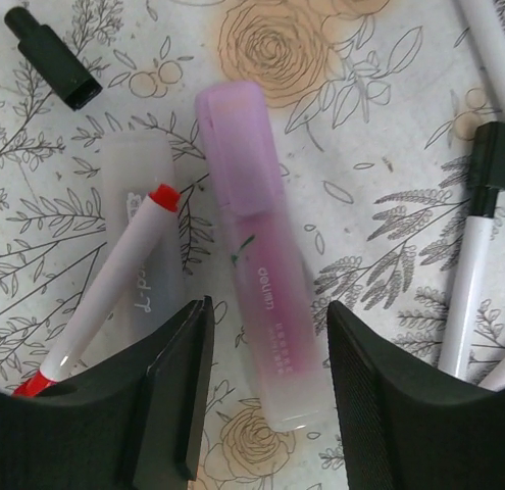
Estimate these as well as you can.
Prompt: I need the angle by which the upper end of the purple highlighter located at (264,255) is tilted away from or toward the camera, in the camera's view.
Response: 8 degrees toward the camera

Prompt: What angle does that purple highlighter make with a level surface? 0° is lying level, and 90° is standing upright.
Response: 5 degrees

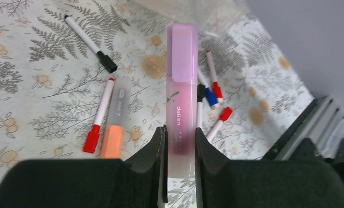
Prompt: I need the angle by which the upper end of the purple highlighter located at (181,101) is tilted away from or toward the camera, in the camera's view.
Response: 4 degrees toward the camera

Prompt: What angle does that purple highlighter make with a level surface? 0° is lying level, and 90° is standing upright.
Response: 26 degrees

